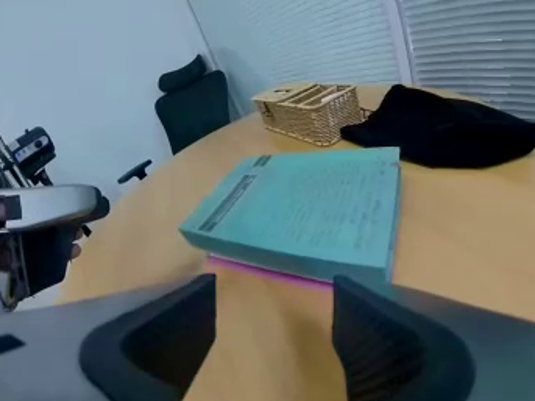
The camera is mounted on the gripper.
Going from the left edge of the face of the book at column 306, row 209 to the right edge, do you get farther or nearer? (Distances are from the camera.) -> Nearer
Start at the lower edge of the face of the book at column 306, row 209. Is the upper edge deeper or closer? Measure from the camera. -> Deeper
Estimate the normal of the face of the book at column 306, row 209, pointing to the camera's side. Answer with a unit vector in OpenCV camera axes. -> x=-0.38, y=-0.73, z=-0.57
